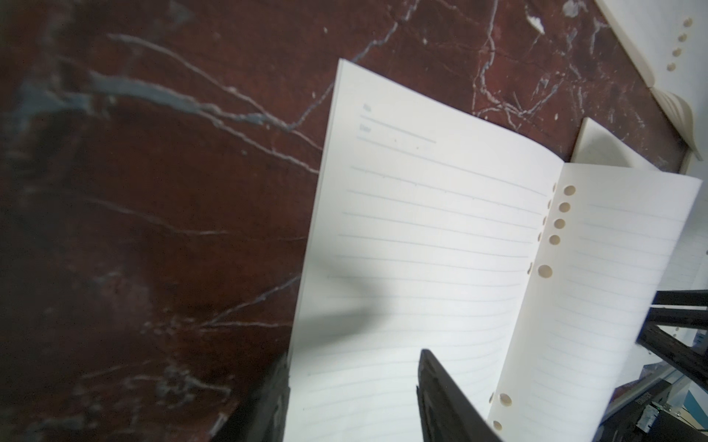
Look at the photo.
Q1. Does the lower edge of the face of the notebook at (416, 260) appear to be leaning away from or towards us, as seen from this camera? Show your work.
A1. Normal (right, down, forward): (0.42, 0.23, -0.88)
Result: away from us

